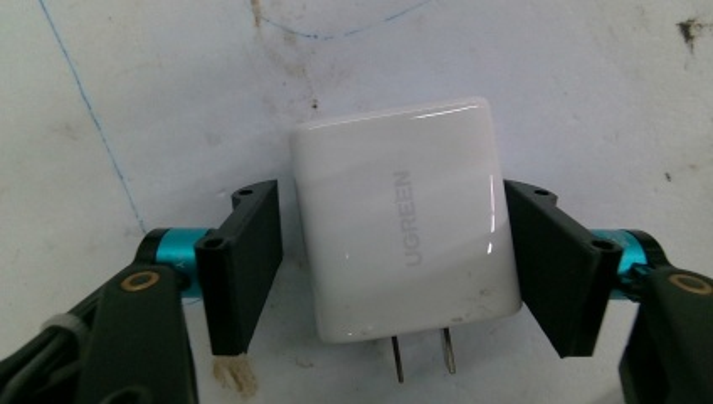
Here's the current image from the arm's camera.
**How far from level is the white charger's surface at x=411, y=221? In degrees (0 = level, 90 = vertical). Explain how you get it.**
Normal (right, down, forward): [-0.01, -0.03, -1.00]
Up: [0.00, -0.01, -1.00]
Result: 1 degree

